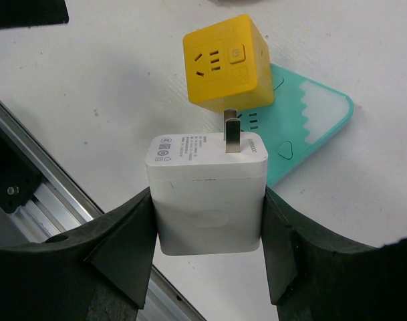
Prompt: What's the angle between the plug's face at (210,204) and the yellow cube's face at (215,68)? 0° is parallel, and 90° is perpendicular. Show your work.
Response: Normal (right, down, forward): x=-0.01, y=0.48, z=-0.88
Other normal: x=-0.46, y=0.00, z=-0.89
Result: 39°

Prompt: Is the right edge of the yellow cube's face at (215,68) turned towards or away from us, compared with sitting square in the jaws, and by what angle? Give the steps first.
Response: Normal (right, down, forward): x=-0.46, y=0.00, z=-0.89
Line between the fingertips: x=1.00, y=0.00, z=-0.07
Result: towards us by 24°

